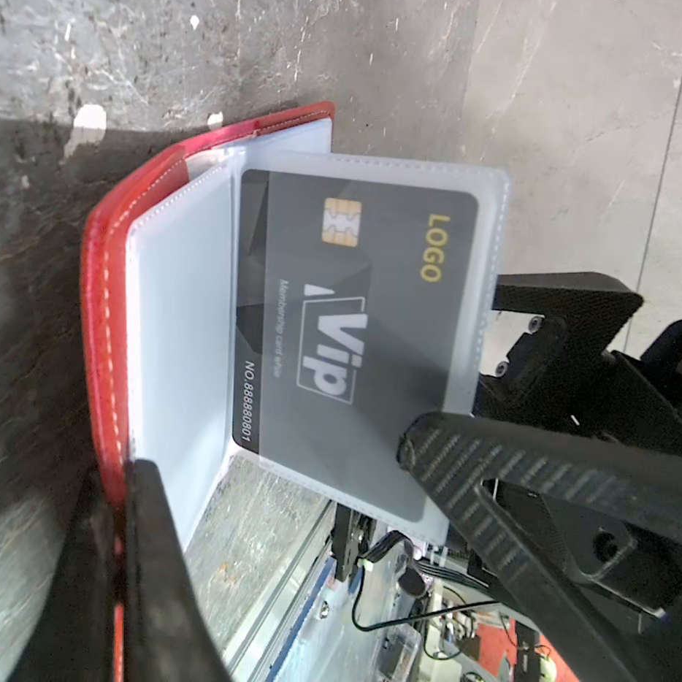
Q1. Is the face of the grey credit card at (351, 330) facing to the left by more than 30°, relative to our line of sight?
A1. no

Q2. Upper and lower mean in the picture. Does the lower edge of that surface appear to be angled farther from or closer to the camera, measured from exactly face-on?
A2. farther from the camera

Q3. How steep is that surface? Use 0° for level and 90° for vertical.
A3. 88°

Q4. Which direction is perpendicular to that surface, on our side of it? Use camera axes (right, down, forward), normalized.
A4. [-0.27, 0.41, -0.87]

